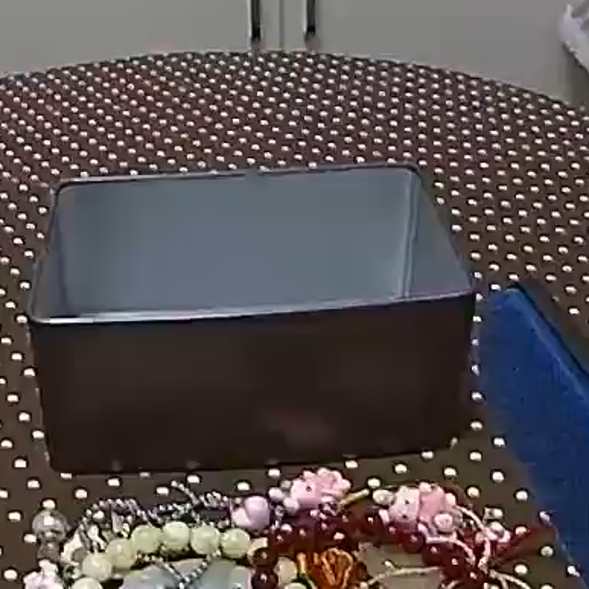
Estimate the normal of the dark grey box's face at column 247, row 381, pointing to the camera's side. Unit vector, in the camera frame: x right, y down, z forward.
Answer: x=0.13, y=0.57, z=-0.81
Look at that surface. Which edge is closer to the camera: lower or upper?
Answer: Upper
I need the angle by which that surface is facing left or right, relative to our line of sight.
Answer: Right by 6°
